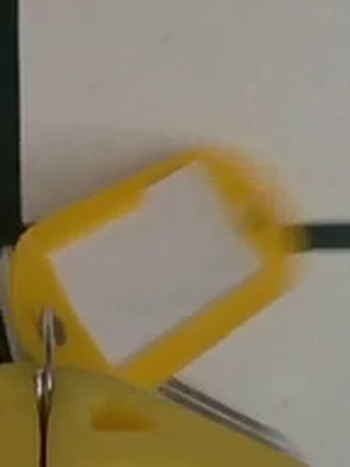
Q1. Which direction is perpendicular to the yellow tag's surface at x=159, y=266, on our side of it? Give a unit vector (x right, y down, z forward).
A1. (0.13, 0.10, -0.99)

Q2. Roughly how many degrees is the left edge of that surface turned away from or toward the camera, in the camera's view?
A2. 7° toward

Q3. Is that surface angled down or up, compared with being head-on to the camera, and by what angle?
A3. 7° down

